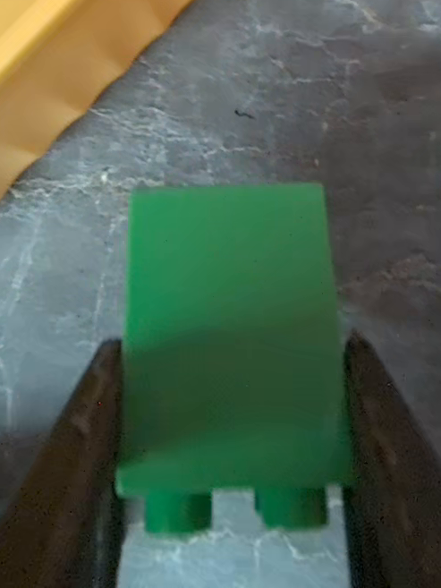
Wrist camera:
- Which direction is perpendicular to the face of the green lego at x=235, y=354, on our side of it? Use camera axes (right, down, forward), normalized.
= x=-0.02, y=-0.20, z=-0.98
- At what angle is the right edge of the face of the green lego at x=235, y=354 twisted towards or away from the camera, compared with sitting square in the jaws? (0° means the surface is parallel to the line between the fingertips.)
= towards the camera by 1°
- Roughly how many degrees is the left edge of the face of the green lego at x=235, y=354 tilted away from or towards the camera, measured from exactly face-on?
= 0°
